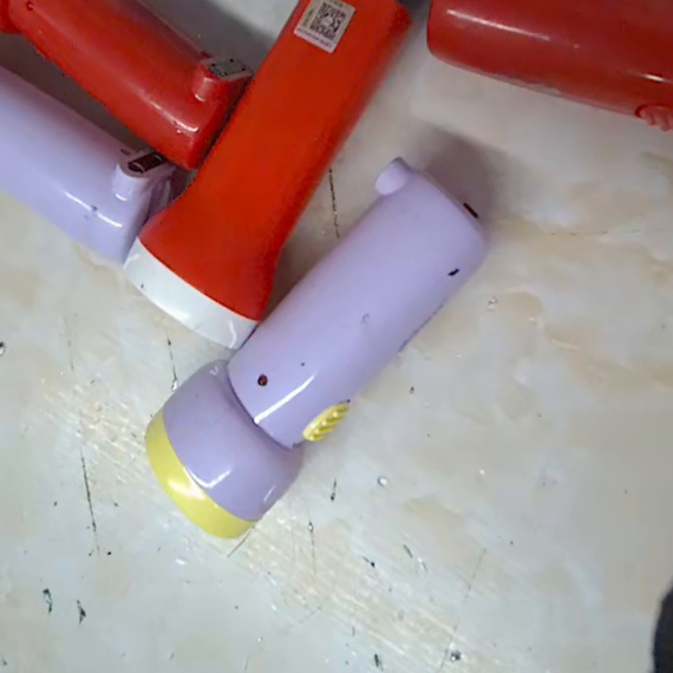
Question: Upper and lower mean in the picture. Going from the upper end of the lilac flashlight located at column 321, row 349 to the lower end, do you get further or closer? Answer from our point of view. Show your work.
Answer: Ends: lower column 177, row 505; upper column 458, row 198
Axis, upper to lower (right, down, forward): (-0.69, 0.70, 0.16)
Result: Further.

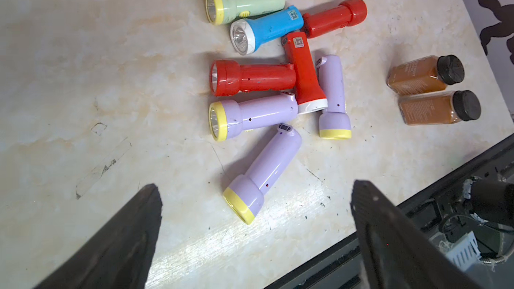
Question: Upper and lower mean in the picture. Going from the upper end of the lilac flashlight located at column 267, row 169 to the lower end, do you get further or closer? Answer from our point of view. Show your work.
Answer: Ends: lower column 235, row 212; upper column 295, row 130
Axis, upper to lower (right, down, forward): (-0.63, 0.70, -0.33)
Result: Closer.

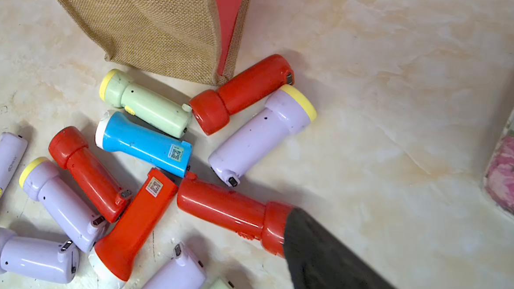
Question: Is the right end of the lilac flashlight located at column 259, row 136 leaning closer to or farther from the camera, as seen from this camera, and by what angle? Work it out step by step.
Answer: Ends: right column 304, row 96; left column 216, row 174
Axis, left to right (right, down, forward): (0.75, -0.66, 0.08)
Result: Farther from the camera by 6 degrees.

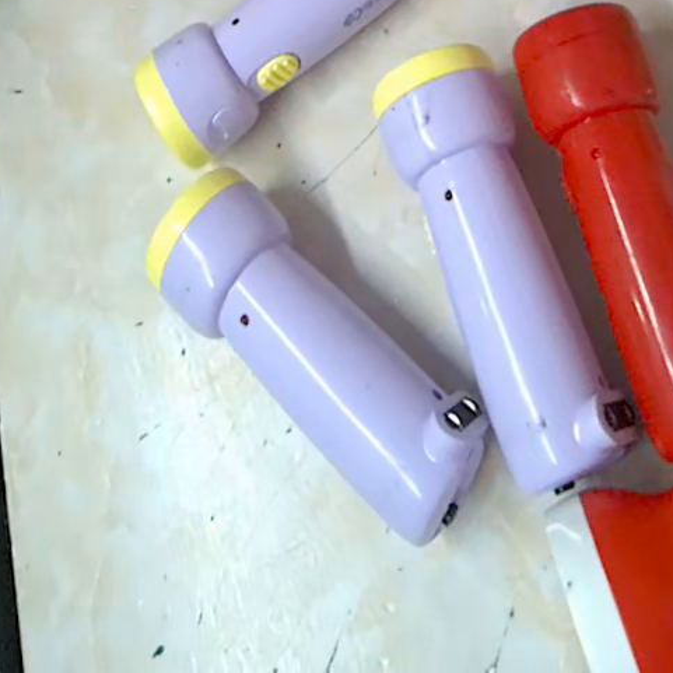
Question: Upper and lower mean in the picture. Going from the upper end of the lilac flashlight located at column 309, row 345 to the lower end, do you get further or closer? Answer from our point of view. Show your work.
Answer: Ends: lower column 459, row 506; upper column 176, row 202
Axis, upper to lower (right, down, forward): (0.72, 0.62, -0.30)
Result: Closer.

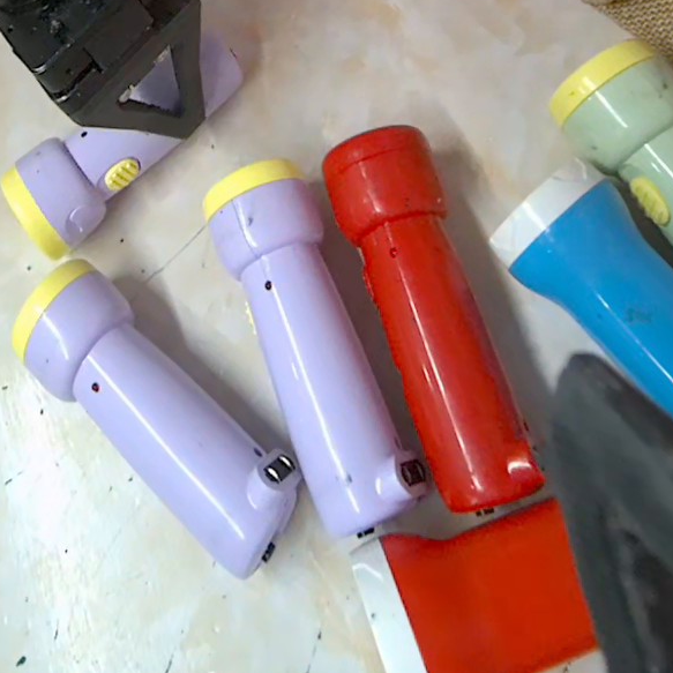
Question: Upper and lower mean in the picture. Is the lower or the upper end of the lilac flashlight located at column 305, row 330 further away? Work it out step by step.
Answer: Ends: upper column 248, row 166; lower column 374, row 526
Axis, lower to upper (right, down, forward): (-0.36, -0.92, 0.16)
Result: The upper end.

